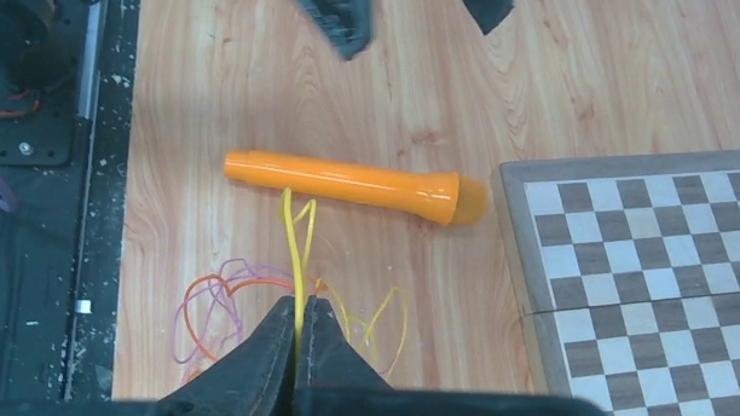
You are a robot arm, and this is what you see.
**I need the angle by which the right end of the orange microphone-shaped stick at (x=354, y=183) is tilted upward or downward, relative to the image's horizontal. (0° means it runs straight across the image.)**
Down by 10°.

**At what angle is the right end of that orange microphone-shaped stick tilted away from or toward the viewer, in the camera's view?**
Away by 2°.

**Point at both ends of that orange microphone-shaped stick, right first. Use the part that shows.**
(x=486, y=205) and (x=225, y=161)

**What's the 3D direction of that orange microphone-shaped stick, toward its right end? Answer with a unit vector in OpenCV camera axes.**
[0.98, 0.17, 0.06]

